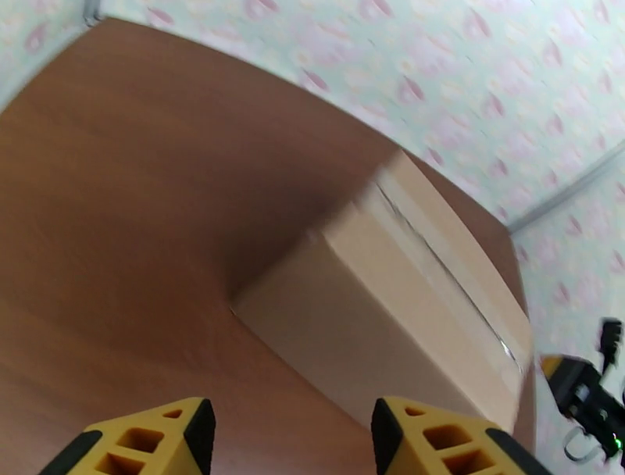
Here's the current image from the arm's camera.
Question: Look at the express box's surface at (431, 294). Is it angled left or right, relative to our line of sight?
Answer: right

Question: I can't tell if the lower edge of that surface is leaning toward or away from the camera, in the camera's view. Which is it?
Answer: toward

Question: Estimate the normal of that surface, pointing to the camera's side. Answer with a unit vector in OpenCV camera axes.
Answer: (0.50, -0.37, -0.78)

